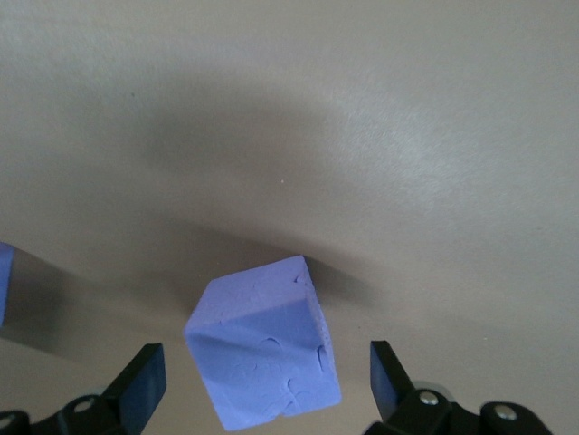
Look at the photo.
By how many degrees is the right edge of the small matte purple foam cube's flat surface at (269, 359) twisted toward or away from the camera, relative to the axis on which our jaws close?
toward by 2 deg
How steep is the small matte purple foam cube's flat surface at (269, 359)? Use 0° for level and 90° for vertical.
2 deg
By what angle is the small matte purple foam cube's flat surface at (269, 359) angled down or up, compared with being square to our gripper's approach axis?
down by 4 deg
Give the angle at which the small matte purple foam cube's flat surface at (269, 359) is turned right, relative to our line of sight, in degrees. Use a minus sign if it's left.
-5
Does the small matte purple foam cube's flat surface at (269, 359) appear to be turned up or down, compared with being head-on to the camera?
down
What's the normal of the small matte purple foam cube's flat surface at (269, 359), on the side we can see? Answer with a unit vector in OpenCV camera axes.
[-0.02, 0.19, -0.98]
